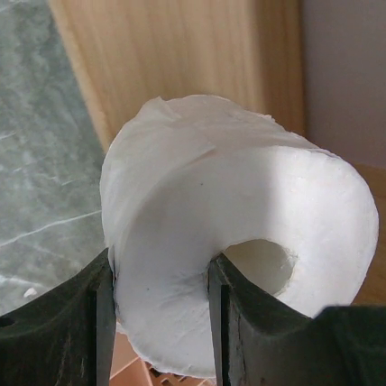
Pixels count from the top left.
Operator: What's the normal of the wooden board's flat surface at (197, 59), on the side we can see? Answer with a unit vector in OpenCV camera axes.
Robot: x=0.64, y=0.26, z=-0.72
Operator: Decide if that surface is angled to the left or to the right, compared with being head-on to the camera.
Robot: To the right.
